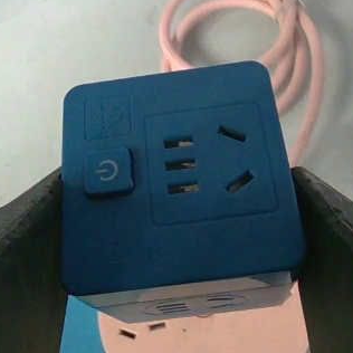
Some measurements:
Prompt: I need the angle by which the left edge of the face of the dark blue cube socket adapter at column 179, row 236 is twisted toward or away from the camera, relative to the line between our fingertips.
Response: Away from the camera by 5°

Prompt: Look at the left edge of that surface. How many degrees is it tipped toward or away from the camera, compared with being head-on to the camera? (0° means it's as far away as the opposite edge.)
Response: Away from the camera by 6°

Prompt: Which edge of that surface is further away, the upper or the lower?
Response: The upper edge

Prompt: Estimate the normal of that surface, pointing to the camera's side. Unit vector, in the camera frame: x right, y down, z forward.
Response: [-0.11, -0.35, -0.93]

